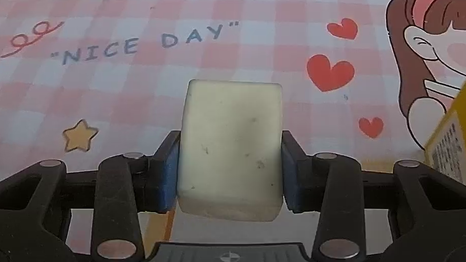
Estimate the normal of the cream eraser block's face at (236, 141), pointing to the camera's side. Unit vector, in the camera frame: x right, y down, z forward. (-0.04, -0.36, -0.93)
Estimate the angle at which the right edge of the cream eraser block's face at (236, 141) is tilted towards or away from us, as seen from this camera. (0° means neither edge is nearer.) 2° towards
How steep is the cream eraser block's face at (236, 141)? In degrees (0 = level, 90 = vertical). 11°
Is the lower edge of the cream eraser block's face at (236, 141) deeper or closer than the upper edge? closer
